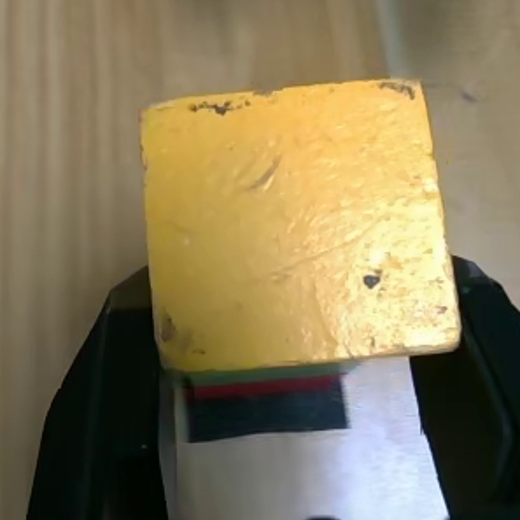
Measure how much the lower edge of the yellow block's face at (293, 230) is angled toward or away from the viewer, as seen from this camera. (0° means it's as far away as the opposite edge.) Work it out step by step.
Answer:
Normal (right, down, forward): x=0.01, y=-0.18, z=-0.98
Result: toward by 13°
